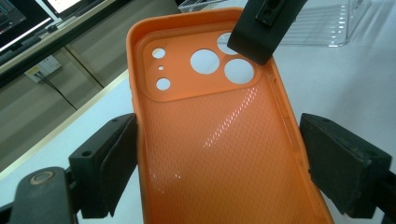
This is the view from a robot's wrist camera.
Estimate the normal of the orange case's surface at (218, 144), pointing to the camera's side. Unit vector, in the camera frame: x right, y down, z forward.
x=0.00, y=-0.35, z=-0.94
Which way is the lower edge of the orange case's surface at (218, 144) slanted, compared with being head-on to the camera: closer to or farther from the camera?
Closer to the camera
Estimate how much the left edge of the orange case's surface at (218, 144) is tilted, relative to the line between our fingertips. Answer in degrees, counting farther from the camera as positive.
0
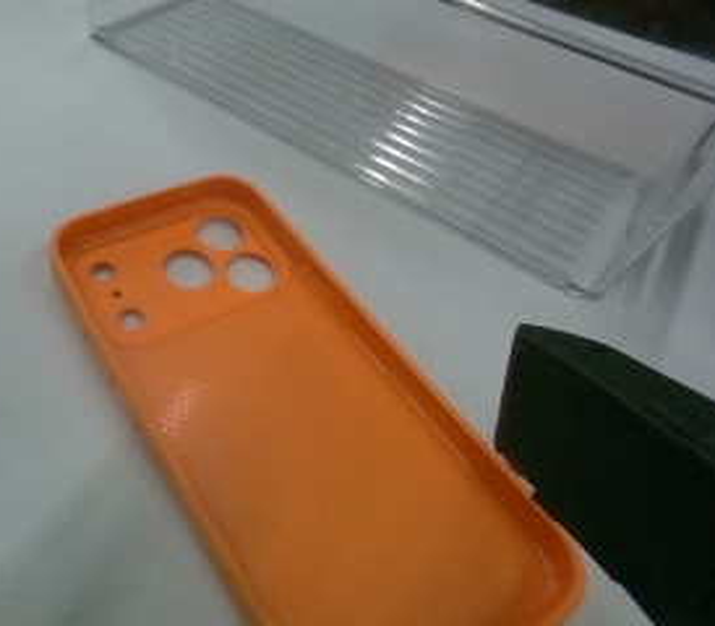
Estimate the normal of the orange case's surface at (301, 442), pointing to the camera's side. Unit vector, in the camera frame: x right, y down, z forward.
x=0.32, y=-0.60, z=-0.74
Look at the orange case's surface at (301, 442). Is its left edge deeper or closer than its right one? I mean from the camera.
Closer
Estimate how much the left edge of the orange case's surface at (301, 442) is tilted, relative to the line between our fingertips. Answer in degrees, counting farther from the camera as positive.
-5
